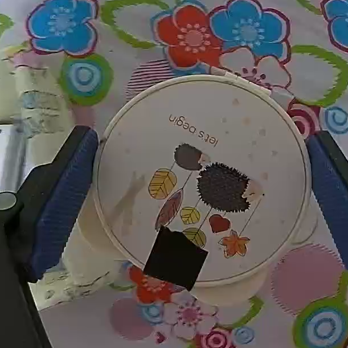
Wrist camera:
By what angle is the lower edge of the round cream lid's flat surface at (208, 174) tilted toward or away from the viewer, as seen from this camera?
3° away from the viewer.
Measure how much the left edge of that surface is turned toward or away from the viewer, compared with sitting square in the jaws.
1° away from the viewer.
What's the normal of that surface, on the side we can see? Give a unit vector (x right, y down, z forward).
(-0.07, 0.04, -1.00)
